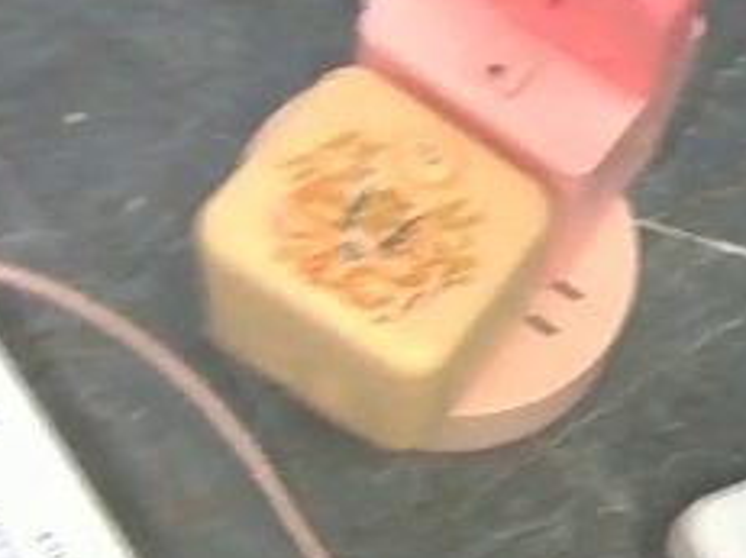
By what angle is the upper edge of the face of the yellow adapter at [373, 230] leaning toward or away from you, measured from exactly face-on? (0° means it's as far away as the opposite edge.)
away by 25 deg
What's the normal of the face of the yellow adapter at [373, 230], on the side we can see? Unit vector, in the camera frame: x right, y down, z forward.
x=0.05, y=-0.40, z=-0.92
